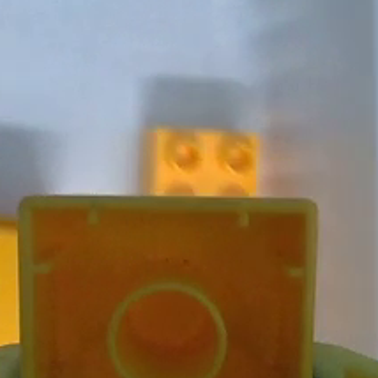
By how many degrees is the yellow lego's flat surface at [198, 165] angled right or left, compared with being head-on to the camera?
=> Right by 14 degrees
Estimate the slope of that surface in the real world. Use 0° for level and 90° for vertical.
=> 6 degrees
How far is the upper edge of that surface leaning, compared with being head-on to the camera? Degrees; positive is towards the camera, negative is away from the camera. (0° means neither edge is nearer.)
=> -5
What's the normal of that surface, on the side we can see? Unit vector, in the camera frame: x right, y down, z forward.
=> x=0.22, y=-0.05, z=-0.97
